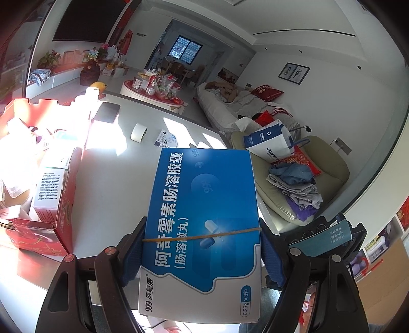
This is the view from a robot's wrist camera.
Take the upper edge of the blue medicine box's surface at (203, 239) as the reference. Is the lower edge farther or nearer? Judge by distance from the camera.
Nearer.
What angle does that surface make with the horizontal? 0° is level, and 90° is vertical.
34 degrees.
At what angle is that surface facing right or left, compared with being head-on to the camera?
Right by 2 degrees.
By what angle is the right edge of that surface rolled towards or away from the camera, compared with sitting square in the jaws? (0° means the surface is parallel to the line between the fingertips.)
0 degrees.
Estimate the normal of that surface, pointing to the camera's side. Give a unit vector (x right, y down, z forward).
x=0.03, y=-0.58, z=-0.82
